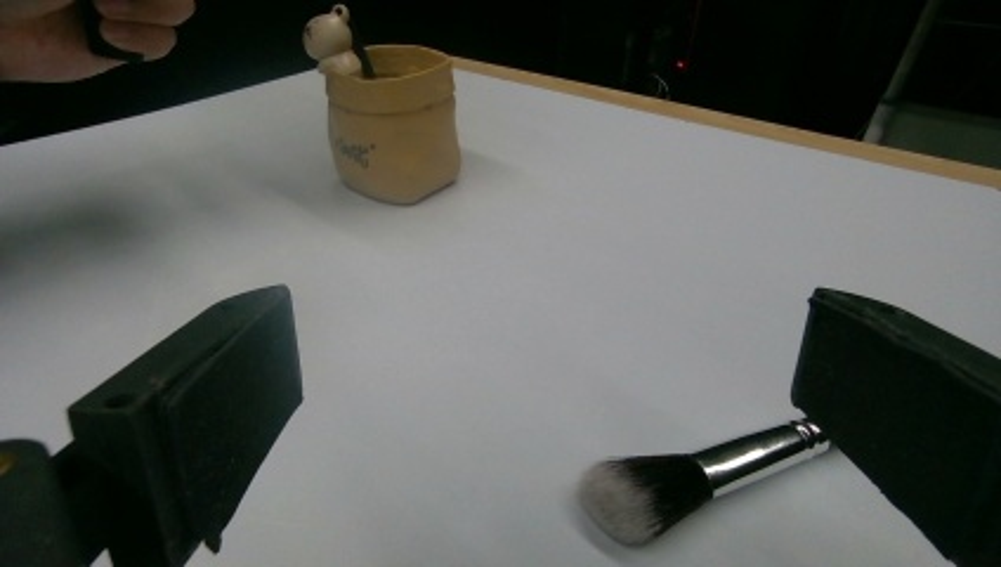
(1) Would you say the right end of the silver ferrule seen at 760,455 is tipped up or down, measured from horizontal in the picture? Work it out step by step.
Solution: Ends: right 822,431; left 702,477
Result: up
